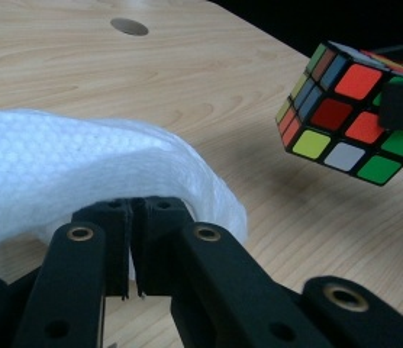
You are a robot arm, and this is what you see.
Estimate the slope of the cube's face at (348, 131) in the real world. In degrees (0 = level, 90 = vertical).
81°
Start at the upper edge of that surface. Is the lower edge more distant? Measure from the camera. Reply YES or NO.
YES
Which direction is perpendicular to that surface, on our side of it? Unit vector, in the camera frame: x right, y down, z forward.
(-0.07, 0.50, -0.86)
